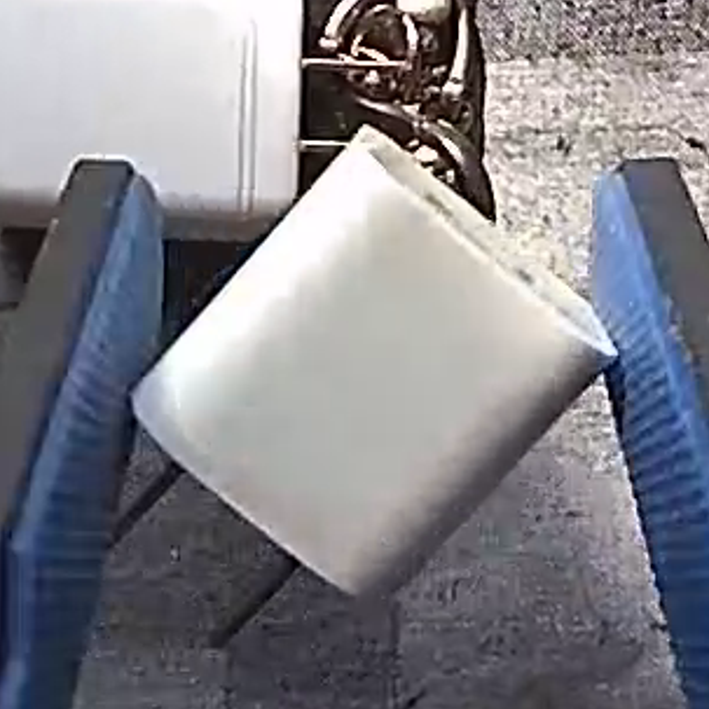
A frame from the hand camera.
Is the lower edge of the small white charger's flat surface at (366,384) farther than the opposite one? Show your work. Normal (right, down, forward): (-0.04, 0.17, -0.99)
Result: yes
